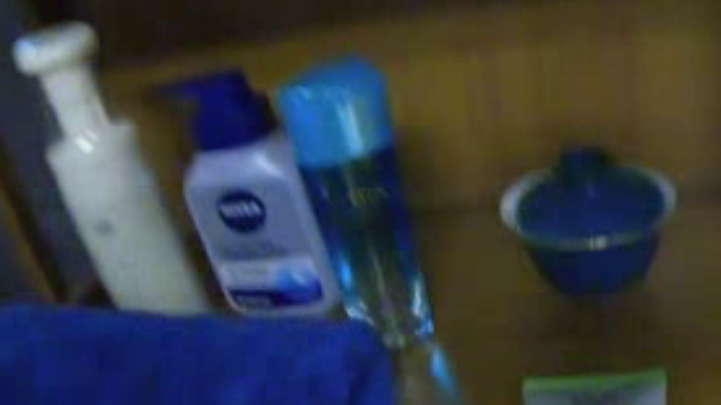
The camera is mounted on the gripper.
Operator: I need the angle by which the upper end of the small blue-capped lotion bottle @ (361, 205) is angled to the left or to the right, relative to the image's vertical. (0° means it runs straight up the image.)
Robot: To the left by 15°
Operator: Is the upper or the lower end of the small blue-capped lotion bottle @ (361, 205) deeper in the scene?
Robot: The lower end
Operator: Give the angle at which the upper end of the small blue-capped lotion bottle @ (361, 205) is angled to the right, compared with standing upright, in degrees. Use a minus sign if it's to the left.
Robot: 2
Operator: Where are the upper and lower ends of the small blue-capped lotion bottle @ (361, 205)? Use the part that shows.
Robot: (324, 62) and (402, 348)
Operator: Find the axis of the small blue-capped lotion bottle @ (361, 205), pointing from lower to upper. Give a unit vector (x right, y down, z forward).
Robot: (-0.21, -0.86, -0.46)
